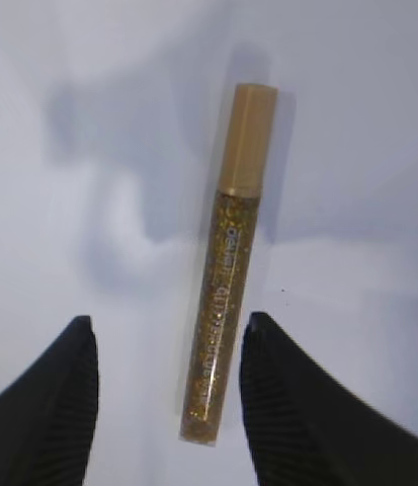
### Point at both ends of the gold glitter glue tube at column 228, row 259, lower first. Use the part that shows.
column 198, row 443 and column 257, row 84

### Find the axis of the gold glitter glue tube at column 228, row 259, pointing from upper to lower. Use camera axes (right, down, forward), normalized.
x=-0.14, y=0.92, z=0.36

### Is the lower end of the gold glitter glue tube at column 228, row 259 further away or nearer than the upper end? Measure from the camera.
Further away.

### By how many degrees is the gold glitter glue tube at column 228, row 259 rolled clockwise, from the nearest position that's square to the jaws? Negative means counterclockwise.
6

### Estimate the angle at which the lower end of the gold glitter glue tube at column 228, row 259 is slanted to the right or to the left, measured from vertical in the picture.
9 deg left.

